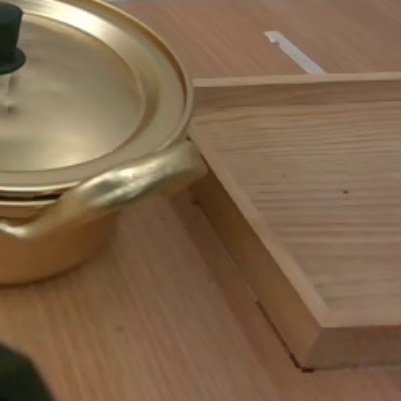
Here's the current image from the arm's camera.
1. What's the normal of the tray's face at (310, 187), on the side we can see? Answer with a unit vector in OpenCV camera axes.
(0.24, -0.73, -0.64)
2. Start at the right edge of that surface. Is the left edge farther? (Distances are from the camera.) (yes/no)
no
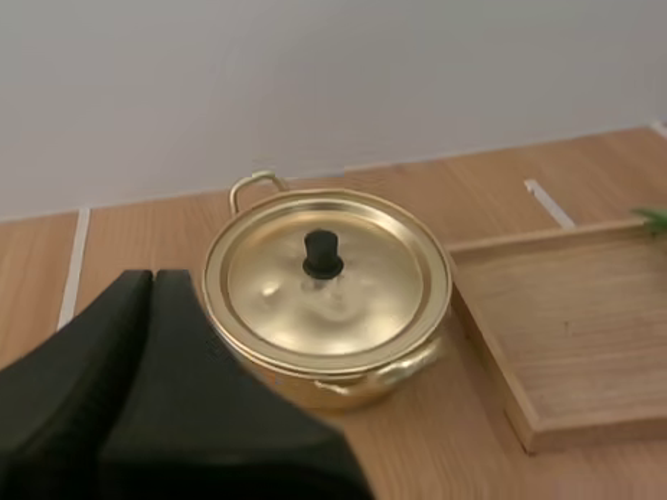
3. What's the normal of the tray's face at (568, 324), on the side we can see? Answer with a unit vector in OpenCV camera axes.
(-0.01, -0.71, -0.70)
